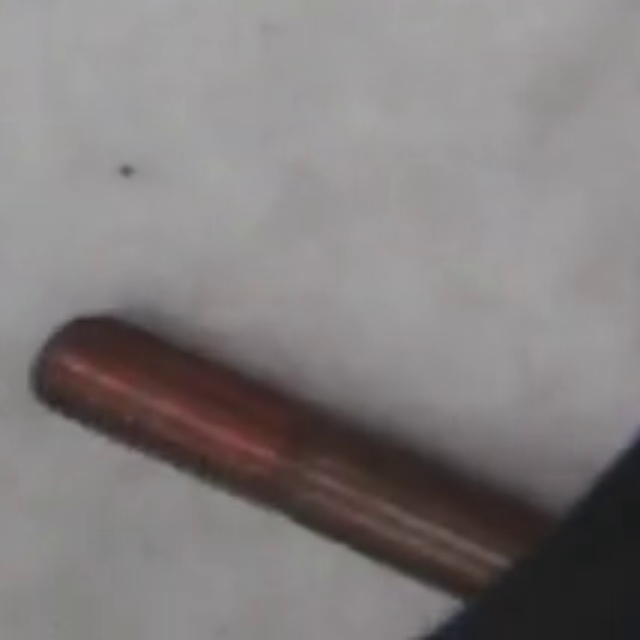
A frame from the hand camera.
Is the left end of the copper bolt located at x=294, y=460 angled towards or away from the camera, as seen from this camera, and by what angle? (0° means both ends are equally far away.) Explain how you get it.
Ends: left x=48, y=341; right x=527, y=571
Axis, right to left (right, down, forward): x=-0.85, y=-0.46, z=0.27
Result: 14 deg away
